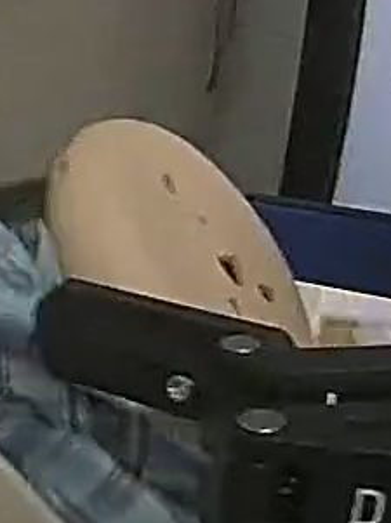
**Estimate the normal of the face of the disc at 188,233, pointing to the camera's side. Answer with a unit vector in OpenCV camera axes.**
[0.74, -0.52, -0.43]

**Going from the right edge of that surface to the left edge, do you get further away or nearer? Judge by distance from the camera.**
Nearer.

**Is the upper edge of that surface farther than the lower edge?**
Yep.

